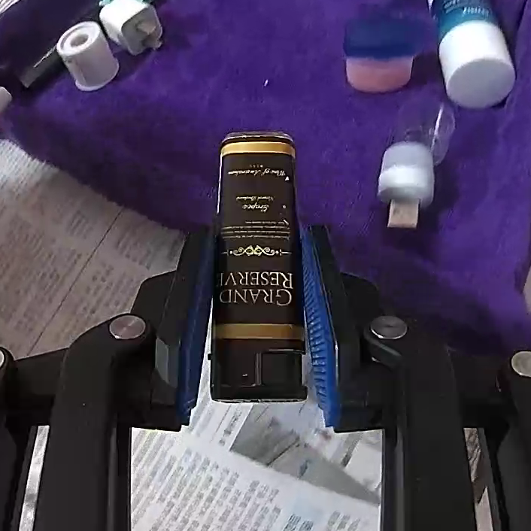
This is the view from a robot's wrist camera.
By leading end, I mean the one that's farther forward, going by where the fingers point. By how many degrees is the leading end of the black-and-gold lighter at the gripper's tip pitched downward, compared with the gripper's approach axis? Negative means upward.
-36
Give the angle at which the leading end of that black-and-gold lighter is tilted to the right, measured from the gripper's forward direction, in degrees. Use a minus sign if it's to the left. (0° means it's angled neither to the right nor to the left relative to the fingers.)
1
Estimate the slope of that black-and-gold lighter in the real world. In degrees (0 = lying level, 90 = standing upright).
1 degree.
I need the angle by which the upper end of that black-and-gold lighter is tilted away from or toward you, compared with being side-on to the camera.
23 degrees away.
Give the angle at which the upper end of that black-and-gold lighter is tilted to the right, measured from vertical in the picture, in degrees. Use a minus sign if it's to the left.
1
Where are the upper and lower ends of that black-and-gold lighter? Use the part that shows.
<260, 132> and <256, 402>
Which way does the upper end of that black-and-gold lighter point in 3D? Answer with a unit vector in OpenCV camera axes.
[0.00, -0.93, 0.37]
